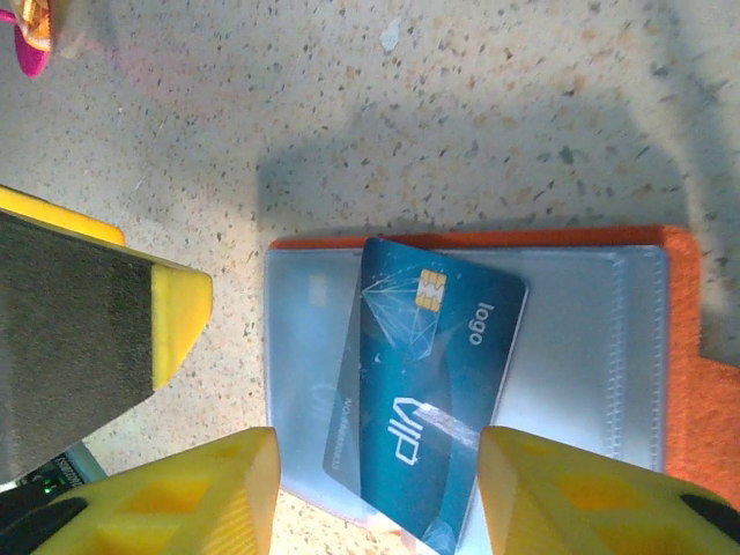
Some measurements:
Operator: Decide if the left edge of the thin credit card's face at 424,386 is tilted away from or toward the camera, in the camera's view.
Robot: Away
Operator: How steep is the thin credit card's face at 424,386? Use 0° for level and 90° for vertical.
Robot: 1 deg
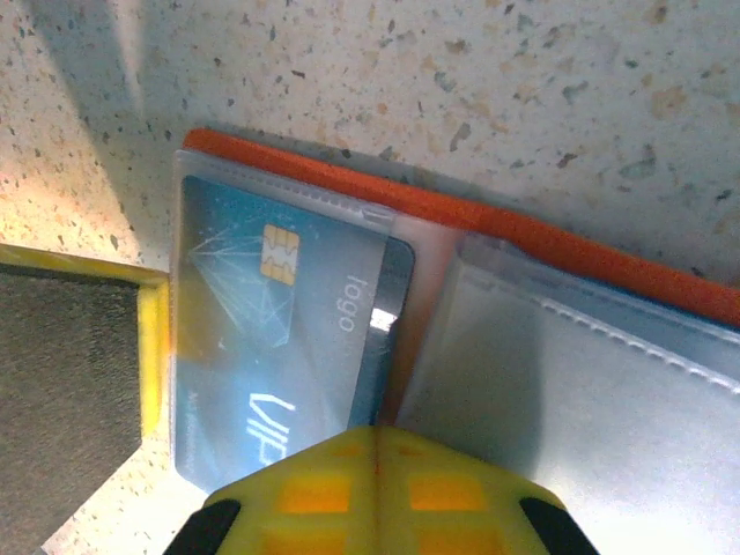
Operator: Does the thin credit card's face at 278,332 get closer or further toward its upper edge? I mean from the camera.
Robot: Closer
